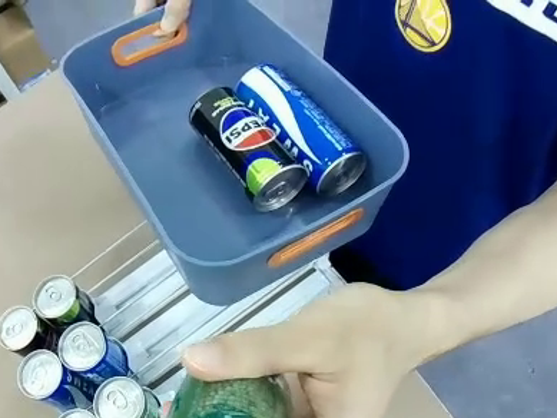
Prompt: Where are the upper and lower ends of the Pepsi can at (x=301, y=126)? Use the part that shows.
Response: (x=247, y=72) and (x=354, y=183)

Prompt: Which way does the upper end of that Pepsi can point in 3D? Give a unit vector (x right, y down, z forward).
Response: [-0.57, -0.71, 0.40]

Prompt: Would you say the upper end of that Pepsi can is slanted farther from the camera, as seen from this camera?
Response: yes

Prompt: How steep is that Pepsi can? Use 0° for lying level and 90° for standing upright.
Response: 1°

